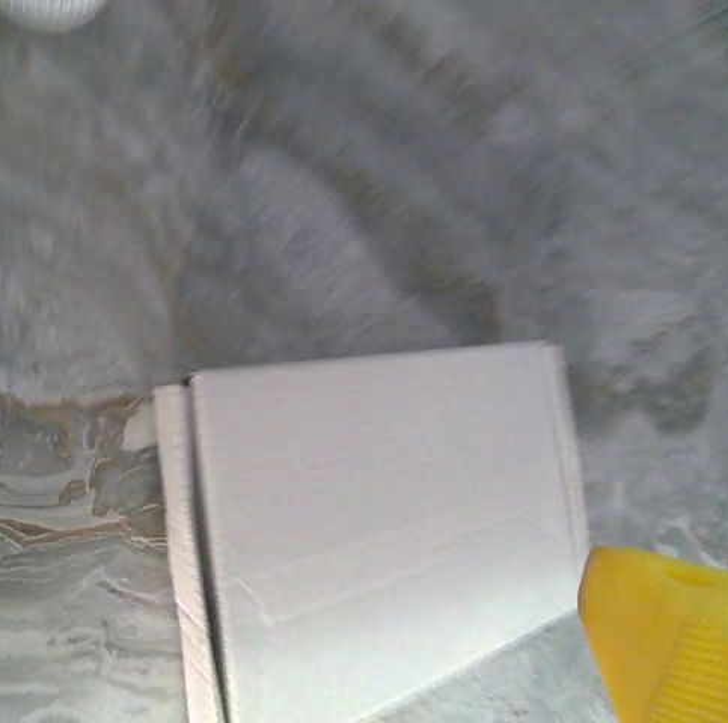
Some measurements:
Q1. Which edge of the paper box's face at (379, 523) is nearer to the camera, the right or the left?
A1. left

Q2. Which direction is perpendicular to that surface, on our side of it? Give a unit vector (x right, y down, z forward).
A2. [0.64, -0.10, -0.76]

